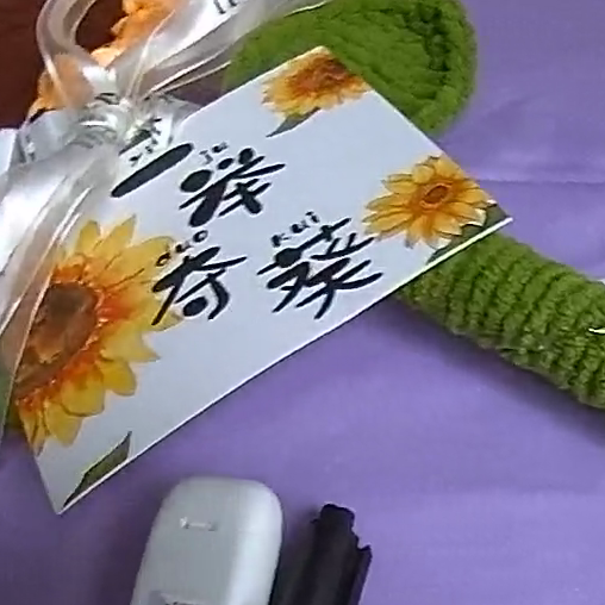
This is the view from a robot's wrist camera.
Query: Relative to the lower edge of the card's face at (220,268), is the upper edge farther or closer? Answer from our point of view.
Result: Farther.
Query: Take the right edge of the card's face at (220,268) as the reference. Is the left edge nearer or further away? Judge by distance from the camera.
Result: Further away.
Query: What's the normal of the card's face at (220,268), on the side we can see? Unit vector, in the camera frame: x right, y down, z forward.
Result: x=-0.28, y=-0.56, z=-0.78
